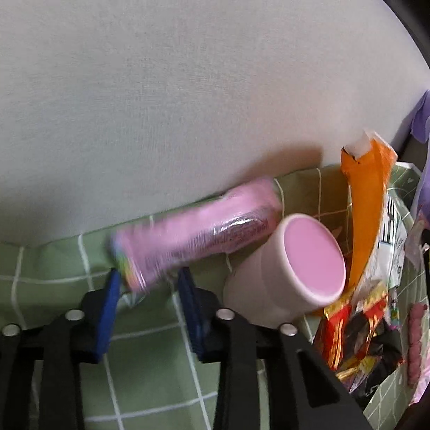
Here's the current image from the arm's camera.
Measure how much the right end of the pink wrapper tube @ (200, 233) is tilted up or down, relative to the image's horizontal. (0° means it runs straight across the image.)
22 degrees up
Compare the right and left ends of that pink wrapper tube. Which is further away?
right
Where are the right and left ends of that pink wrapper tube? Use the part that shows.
(280, 198) and (117, 264)
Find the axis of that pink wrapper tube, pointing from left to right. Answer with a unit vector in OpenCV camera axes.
x=0.91, y=-0.36, z=0.22
